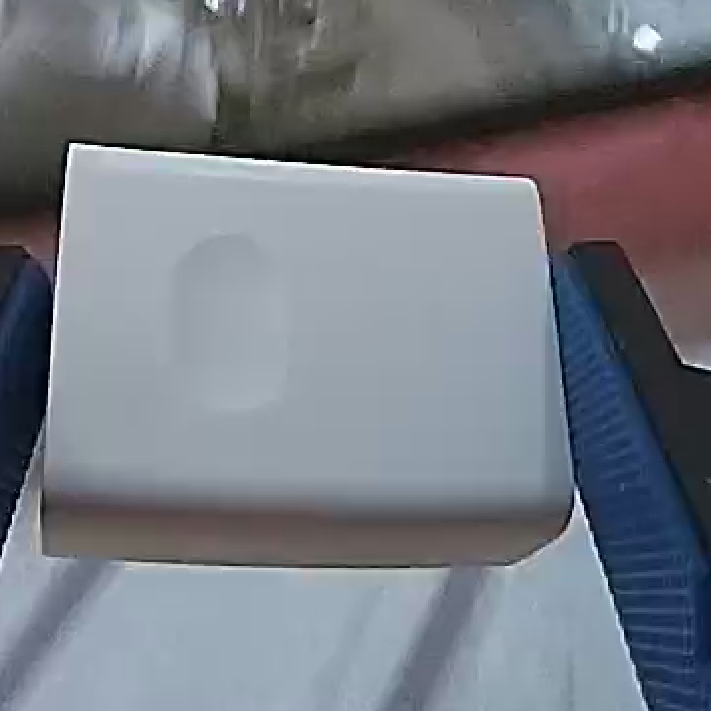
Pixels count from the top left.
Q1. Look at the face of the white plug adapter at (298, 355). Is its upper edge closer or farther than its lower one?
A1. farther

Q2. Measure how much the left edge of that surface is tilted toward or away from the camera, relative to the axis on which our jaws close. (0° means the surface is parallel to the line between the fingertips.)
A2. 6 degrees toward

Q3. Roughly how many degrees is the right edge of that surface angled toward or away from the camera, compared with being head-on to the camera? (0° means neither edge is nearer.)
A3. 7 degrees away

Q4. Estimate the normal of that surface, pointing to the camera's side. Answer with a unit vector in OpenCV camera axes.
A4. x=0.16, y=-0.35, z=-0.92

